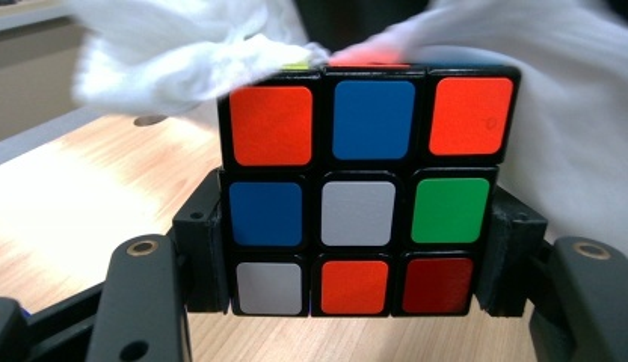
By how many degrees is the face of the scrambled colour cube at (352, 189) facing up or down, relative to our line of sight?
19° down
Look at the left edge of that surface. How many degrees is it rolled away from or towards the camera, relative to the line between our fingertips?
0°
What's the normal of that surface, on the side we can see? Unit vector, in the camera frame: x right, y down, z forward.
(0.01, 0.30, -0.95)
